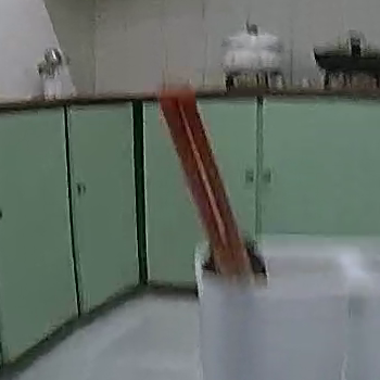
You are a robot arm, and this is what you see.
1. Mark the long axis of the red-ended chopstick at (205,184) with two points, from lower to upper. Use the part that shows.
(237,281) and (174,88)
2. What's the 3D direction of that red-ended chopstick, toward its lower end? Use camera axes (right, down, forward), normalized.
[0.28, 0.81, 0.51]
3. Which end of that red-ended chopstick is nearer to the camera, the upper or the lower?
Upper.
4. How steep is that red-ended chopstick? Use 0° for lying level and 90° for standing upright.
61°.
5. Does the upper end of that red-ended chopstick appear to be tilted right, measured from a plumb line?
No.
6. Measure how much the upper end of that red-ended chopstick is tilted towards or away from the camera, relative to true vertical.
Towards by 25°.
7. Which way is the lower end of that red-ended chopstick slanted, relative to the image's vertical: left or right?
Right.
